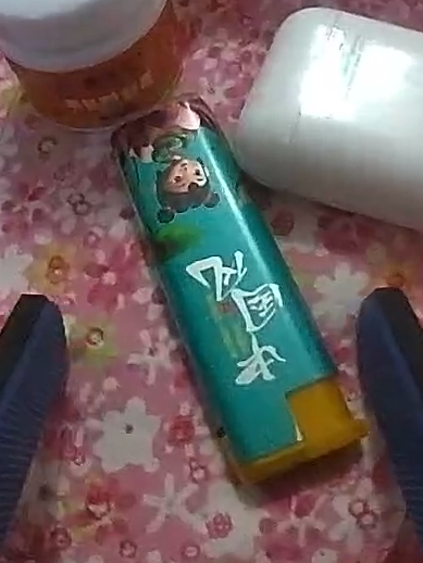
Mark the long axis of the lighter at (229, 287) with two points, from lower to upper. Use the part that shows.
(302, 465) and (158, 108)
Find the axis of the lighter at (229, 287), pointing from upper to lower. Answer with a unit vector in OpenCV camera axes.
[0.34, 0.87, -0.35]
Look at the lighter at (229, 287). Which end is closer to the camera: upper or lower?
lower
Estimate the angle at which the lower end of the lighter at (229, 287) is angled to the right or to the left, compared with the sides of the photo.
right by 22°
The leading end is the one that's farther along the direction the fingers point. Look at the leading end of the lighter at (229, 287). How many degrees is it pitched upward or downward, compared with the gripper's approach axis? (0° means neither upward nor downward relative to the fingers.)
up by 41°
